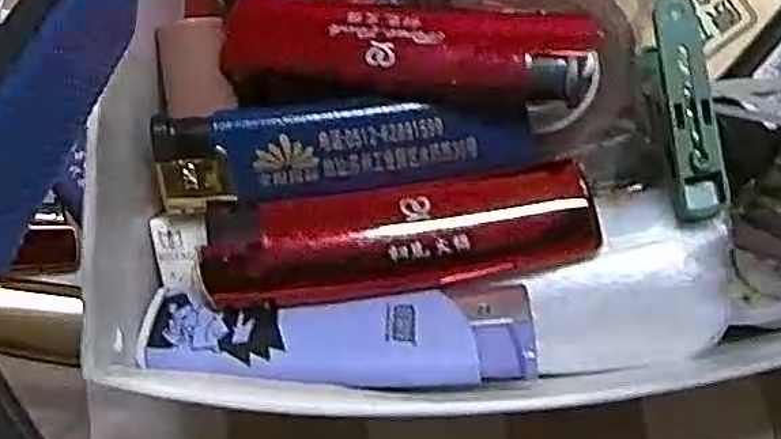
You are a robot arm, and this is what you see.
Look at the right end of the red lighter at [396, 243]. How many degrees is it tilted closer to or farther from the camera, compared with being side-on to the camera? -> farther from the camera by 4°
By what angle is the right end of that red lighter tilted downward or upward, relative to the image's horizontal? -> upward by 8°
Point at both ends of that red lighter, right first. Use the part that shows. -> [594, 204] and [196, 262]
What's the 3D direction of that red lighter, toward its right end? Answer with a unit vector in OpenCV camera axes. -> (0.98, -0.17, 0.06)
